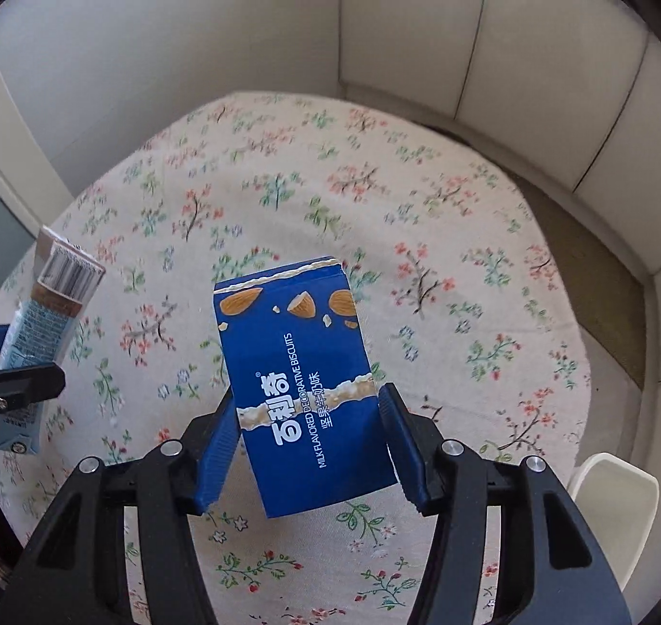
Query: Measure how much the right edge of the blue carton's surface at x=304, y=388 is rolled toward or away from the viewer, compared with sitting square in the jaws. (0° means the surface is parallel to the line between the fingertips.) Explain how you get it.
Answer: Normal (right, down, forward): (0.11, -0.26, -0.96)
Line between the fingertips: (1.00, 0.00, 0.07)
Result: 3 deg away
